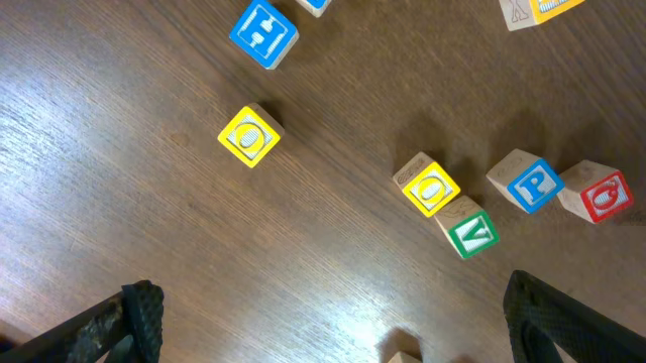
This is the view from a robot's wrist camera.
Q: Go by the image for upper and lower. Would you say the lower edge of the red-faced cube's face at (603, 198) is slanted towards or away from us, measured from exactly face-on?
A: away
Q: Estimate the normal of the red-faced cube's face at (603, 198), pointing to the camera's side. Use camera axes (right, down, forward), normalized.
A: [0.01, 0.30, -0.95]
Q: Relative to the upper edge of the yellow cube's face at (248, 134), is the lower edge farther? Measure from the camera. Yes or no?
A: yes
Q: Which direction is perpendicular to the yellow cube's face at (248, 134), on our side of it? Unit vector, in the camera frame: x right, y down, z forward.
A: [0.01, 0.30, -0.95]
